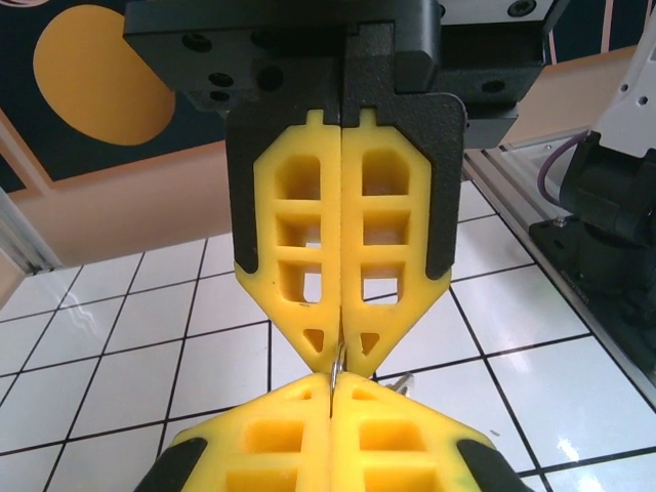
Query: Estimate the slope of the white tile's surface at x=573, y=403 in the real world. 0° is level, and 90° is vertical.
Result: 0°
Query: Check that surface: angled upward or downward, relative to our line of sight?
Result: up
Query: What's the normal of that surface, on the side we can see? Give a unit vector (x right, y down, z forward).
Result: x=-0.19, y=-0.77, z=-0.61
